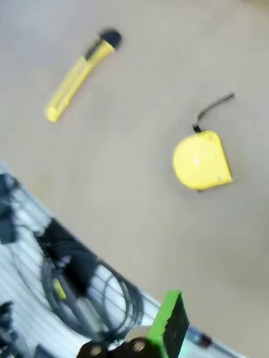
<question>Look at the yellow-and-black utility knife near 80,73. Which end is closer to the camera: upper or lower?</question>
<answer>Upper.</answer>
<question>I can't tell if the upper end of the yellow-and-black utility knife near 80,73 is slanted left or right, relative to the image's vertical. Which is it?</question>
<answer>Right.</answer>
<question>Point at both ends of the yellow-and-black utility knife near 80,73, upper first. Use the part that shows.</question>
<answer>117,30 and 46,119</answer>
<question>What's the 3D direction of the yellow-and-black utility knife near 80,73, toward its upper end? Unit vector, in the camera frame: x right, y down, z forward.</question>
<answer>x=0.62, y=-0.71, z=-0.33</answer>
